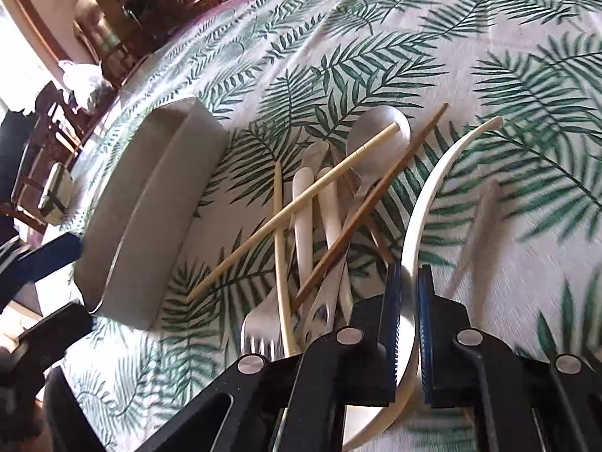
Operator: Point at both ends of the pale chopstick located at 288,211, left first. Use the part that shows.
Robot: 185,302 and 398,125
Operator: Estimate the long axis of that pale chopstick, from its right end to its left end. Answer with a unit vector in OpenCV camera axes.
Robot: [-0.75, 0.60, 0.28]
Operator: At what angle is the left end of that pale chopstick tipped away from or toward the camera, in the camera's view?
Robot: 20 degrees away
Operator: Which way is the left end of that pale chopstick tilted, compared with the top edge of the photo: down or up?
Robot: Down
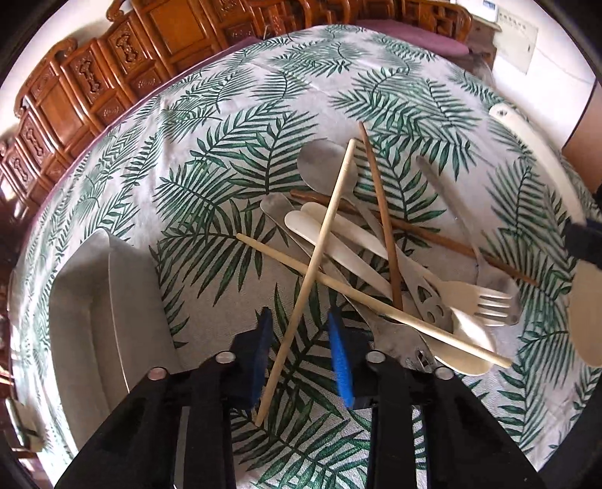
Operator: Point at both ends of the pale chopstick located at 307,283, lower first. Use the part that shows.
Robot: 256,425 and 354,139
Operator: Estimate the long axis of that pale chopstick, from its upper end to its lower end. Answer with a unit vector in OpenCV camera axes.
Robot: [-0.32, 0.93, -0.18]
